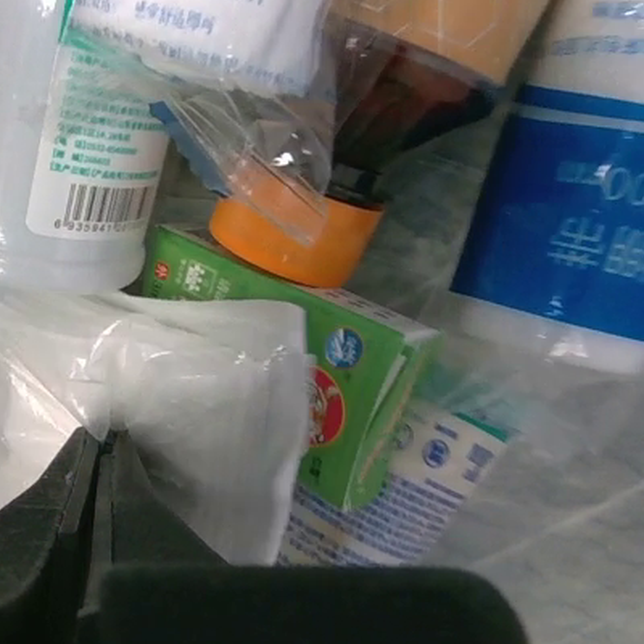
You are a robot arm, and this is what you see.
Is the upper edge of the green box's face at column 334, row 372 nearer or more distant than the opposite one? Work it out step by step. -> Normal (right, down, forward): (-0.29, 0.15, -0.94)
Result: Nearer.
